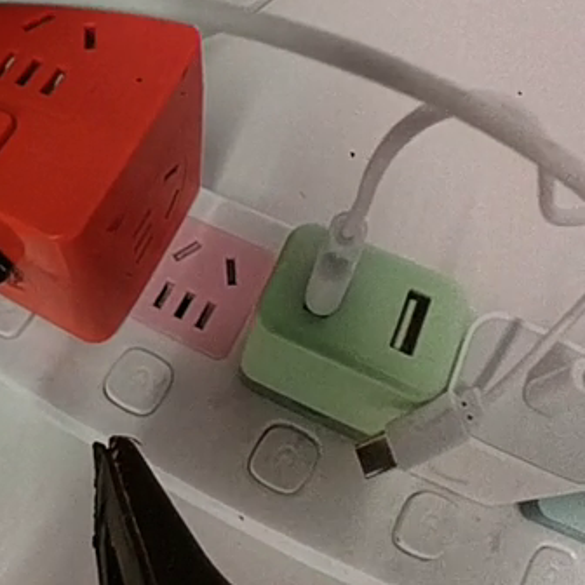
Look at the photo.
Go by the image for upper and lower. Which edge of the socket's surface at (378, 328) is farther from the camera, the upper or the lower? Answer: upper
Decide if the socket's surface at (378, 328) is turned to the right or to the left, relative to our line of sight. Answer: right
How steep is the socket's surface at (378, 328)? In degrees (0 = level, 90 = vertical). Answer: 3°
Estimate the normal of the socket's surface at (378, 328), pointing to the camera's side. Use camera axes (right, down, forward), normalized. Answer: [0.12, -0.42, -0.90]
